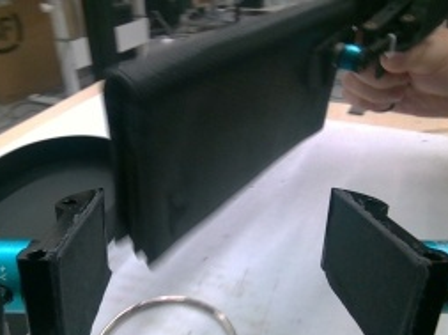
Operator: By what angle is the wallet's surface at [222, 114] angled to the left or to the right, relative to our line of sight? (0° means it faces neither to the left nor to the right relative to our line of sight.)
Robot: 53 deg right.
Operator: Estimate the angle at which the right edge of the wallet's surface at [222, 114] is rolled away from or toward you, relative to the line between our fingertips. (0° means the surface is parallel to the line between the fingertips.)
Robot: 46 deg away.
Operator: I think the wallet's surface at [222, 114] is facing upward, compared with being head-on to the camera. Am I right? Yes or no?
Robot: No.
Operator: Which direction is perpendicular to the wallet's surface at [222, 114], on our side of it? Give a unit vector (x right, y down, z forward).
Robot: [0.78, 0.32, -0.54]
